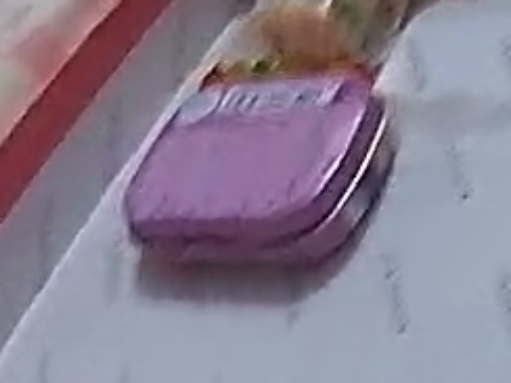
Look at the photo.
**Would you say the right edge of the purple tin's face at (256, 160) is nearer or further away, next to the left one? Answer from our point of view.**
nearer

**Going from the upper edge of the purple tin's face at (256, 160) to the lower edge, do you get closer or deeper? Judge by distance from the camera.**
closer

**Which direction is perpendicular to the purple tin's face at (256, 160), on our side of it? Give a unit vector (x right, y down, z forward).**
x=-0.47, y=-0.64, z=-0.60

